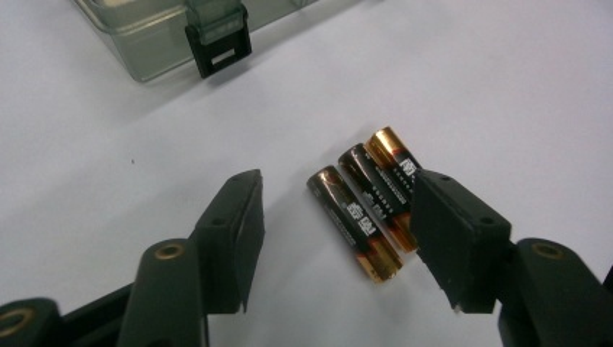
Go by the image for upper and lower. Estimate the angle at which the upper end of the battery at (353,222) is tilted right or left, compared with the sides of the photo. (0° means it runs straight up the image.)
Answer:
34 deg left
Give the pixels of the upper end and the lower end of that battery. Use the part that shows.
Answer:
(319,171) and (391,277)
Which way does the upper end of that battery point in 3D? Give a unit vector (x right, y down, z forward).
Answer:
[-0.55, -0.82, 0.18]
